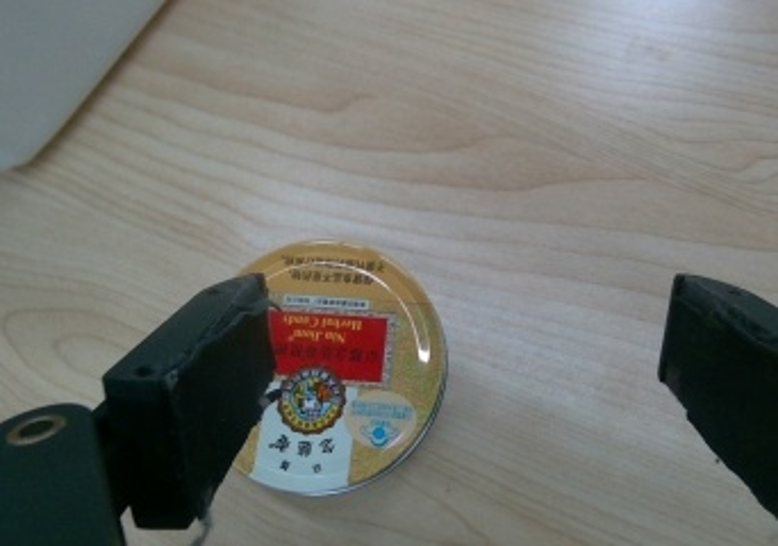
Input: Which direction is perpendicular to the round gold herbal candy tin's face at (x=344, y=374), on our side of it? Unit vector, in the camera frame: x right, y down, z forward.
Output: x=-0.09, y=-0.35, z=-0.93
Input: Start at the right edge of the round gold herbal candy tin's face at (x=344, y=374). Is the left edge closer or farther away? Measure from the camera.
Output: farther away
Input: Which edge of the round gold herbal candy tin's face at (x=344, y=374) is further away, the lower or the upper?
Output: the upper edge
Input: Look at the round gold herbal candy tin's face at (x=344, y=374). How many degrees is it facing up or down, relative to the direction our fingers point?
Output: 38 degrees up
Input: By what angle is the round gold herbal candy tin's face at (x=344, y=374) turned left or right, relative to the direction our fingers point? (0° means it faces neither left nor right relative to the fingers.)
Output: 2 degrees left
